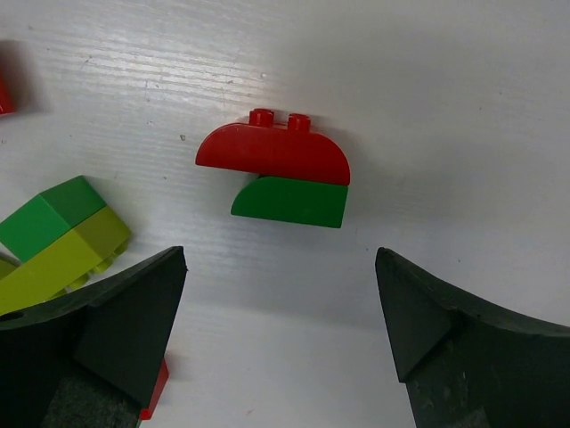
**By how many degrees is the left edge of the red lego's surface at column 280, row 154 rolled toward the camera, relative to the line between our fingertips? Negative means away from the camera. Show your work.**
Normal (right, down, forward): x=0.00, y=0.34, z=-0.94
Line between the fingertips: x=1.00, y=0.00, z=-0.03
Result: 2

